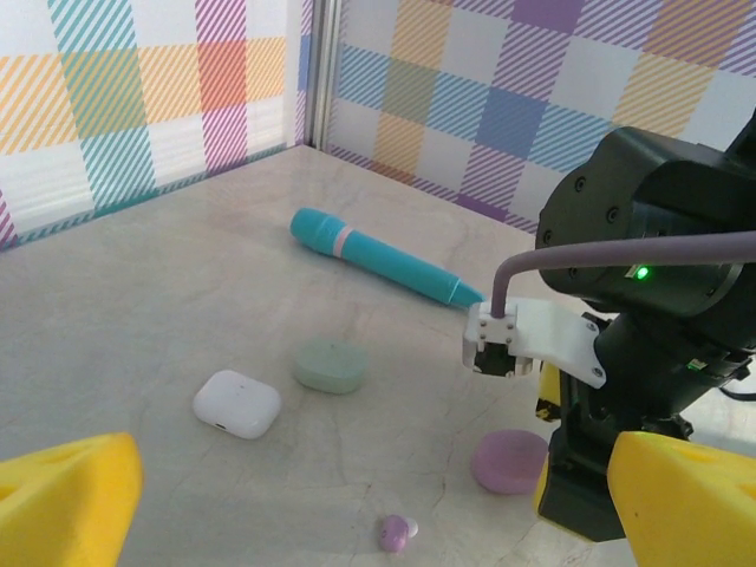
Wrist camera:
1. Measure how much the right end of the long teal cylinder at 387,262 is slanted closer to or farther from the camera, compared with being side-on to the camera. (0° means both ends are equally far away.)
13 deg closer
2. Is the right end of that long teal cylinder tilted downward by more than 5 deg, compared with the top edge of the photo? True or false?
true
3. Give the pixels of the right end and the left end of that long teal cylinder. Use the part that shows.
483,304 and 291,220
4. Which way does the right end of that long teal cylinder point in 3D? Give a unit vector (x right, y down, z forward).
[0.89, 0.41, -0.21]
